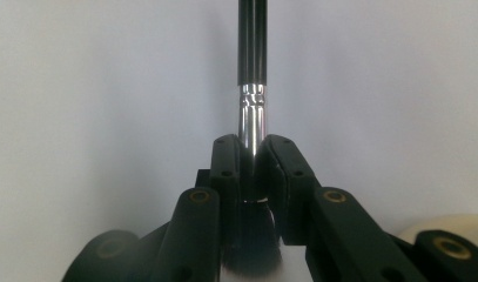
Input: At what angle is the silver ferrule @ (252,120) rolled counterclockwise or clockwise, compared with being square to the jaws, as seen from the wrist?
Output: 0°.
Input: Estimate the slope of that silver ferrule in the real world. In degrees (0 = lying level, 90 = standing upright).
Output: 21°.
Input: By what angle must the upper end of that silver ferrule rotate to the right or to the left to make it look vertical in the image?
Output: Turn it left by 1°.
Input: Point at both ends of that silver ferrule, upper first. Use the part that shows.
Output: (253,83) and (252,155)
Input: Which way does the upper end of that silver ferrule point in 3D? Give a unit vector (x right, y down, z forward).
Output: (0.01, -0.99, -0.15)
